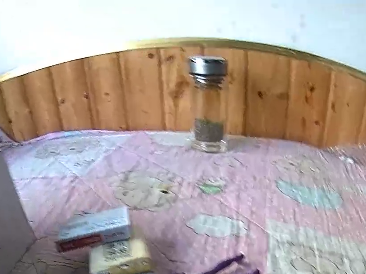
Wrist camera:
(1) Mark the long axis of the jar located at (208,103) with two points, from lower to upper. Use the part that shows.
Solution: (211,152) and (204,55)
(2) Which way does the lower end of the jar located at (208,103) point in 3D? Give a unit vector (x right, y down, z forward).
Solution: [0.08, 0.95, 0.31]
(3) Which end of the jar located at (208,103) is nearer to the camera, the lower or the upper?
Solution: The upper end
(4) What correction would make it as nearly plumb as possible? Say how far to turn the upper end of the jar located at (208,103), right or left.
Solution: Turn it right by 3°
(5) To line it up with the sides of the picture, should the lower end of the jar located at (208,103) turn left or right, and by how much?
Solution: Turn it left by 4°
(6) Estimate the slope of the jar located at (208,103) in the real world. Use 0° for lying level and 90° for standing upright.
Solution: 86°
